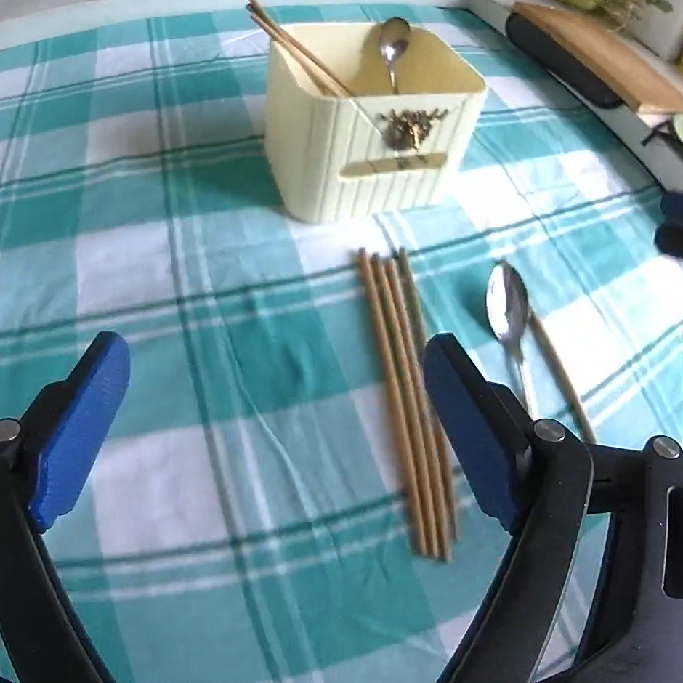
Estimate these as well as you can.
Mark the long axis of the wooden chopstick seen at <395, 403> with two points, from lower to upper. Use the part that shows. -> <421, 554> and <362, 249>
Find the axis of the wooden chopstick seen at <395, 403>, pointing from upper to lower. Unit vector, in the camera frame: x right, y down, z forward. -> (0.16, 0.90, -0.41)
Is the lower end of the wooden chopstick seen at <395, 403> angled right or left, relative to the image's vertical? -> right
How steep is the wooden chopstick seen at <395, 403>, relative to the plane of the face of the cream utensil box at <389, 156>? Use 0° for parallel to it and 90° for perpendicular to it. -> 81 degrees
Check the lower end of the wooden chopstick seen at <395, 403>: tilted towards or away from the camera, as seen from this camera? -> towards the camera
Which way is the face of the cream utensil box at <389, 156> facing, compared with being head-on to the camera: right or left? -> right
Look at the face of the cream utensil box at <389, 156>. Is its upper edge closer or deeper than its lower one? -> closer
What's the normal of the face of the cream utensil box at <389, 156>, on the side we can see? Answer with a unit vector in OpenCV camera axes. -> (0.30, 0.88, -0.37)
